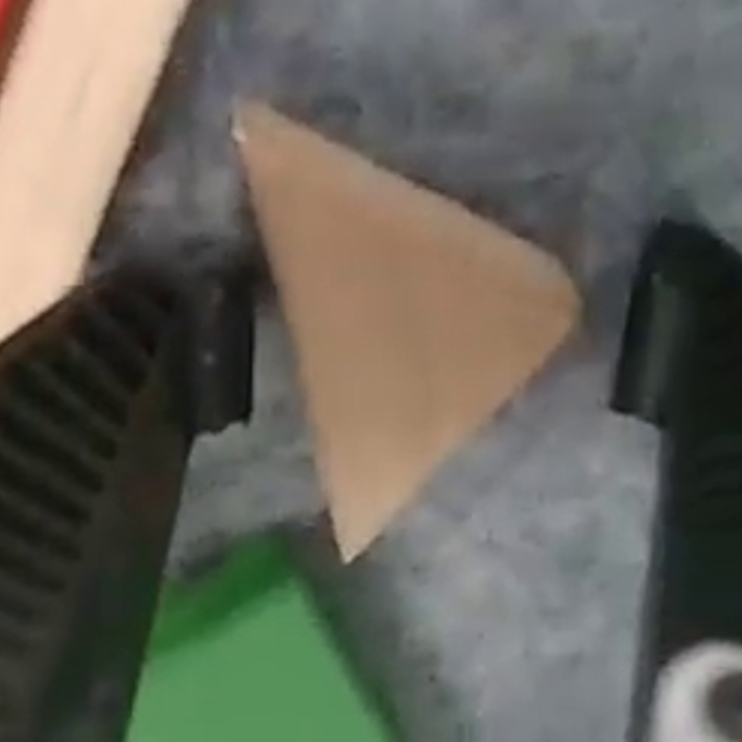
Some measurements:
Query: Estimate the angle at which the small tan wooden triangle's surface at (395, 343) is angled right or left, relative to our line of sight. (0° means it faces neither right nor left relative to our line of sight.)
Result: 3 degrees right.
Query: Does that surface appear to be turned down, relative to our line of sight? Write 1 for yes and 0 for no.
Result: 1
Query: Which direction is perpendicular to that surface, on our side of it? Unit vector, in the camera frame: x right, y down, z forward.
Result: [0.03, 0.57, -0.82]
